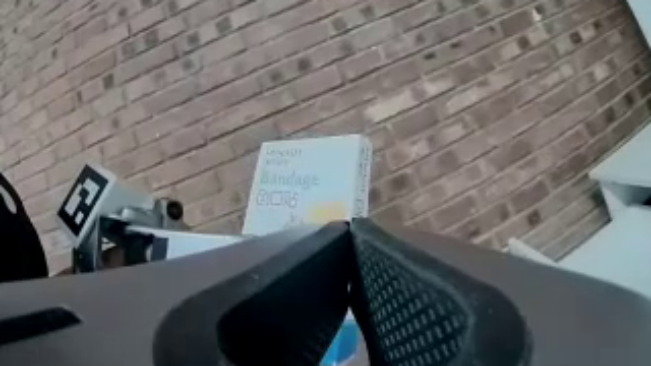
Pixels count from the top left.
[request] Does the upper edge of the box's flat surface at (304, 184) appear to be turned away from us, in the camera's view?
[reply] yes
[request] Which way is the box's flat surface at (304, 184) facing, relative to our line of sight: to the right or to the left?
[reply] left
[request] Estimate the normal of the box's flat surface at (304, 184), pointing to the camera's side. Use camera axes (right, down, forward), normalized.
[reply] x=-0.49, y=-0.16, z=-0.86
